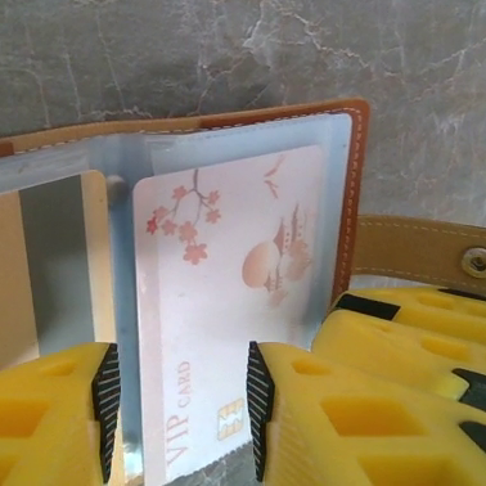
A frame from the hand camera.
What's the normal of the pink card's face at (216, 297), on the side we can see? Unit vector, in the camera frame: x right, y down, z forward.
x=0.64, y=0.35, z=-0.68
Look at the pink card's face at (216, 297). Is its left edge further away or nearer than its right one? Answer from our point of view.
Nearer
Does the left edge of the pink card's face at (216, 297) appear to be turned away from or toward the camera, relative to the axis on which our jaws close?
Toward
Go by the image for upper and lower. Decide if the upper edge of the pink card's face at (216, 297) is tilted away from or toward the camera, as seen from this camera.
Toward
